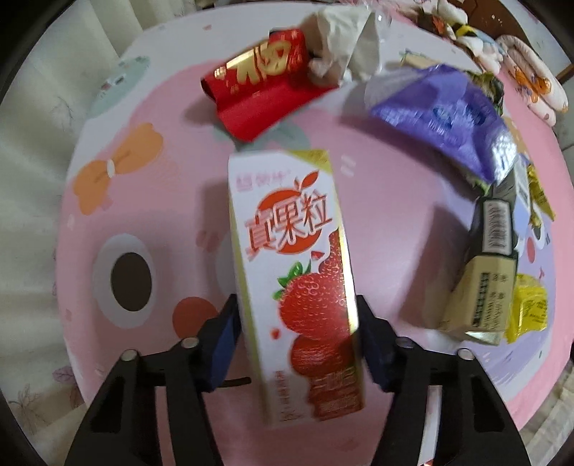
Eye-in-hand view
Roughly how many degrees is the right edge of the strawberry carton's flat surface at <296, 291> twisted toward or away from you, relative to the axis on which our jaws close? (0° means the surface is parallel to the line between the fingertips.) away from me by 4°
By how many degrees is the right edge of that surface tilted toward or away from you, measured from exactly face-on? away from me by 5°
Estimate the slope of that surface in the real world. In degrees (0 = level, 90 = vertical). 3°
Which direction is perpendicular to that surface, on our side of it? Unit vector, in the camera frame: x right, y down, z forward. (0.04, -0.21, -0.98)
